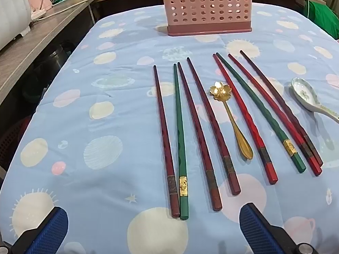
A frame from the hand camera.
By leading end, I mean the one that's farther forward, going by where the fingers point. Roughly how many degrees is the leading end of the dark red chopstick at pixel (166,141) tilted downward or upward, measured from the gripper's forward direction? Up by 36 degrees
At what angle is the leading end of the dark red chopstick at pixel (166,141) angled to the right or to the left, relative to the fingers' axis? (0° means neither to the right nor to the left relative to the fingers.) Left by 5 degrees
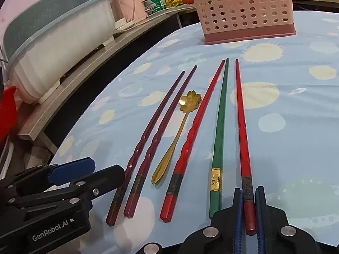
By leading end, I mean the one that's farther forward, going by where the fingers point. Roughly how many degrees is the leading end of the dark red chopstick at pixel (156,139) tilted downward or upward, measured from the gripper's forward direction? Up by 35 degrees
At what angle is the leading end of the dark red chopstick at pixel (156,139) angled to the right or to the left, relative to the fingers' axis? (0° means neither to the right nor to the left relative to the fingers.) Right by 4 degrees
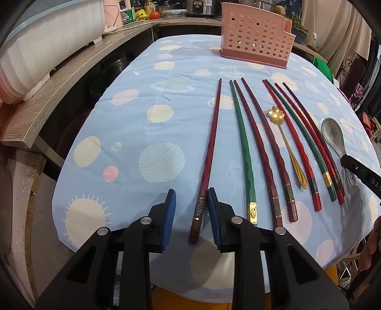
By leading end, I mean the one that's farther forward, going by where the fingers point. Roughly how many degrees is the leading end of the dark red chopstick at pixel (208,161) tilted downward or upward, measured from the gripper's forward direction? Up by 43 degrees
